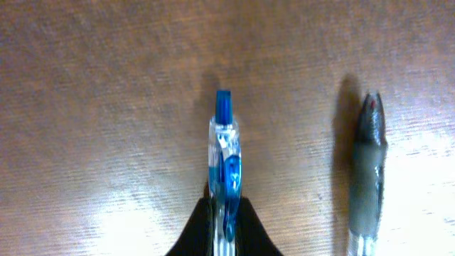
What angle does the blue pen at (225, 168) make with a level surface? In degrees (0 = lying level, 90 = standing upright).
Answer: 15 degrees
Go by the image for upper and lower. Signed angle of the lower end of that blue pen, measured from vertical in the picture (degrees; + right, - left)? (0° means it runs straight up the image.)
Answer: 1
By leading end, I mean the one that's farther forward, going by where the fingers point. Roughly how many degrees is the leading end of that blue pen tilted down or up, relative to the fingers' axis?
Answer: 68 degrees up
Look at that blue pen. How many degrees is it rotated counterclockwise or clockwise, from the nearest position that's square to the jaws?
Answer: 1 degree counterclockwise
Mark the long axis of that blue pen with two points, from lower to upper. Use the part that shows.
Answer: (226, 255) and (223, 90)
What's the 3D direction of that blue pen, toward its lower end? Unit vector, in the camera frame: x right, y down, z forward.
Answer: [0.01, 1.00, 0.06]
